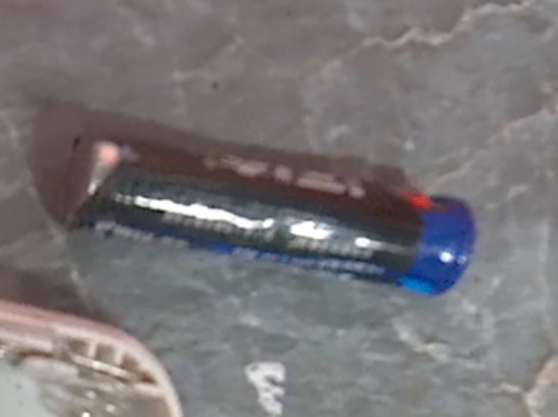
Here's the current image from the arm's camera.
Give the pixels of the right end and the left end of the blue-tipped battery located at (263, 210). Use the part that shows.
(471, 256) and (71, 168)
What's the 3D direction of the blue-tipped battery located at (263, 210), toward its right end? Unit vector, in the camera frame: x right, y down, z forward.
(0.89, 0.22, 0.40)
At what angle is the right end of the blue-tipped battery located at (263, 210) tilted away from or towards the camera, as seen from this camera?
23 degrees away
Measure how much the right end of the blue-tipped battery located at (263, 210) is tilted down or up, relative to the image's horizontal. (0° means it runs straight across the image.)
12 degrees down
